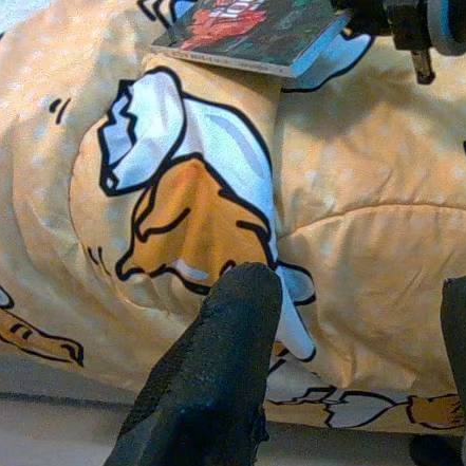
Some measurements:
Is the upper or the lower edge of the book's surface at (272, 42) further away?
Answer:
The upper edge
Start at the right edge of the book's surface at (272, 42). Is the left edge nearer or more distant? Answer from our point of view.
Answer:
More distant
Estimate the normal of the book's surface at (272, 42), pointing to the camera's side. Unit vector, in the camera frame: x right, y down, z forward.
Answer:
x=-0.46, y=-0.58, z=-0.67
